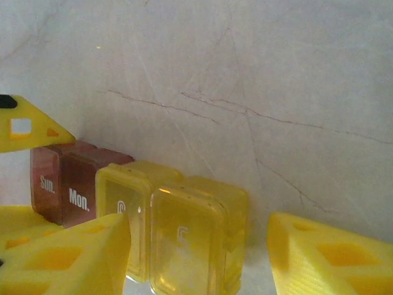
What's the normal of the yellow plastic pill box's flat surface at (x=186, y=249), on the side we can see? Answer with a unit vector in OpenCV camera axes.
x=-0.52, y=0.17, z=-0.84
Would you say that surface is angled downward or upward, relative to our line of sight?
Down
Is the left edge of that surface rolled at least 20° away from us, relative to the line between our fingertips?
Yes
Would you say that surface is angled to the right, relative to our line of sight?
No
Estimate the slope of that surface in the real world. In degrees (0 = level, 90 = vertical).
4°
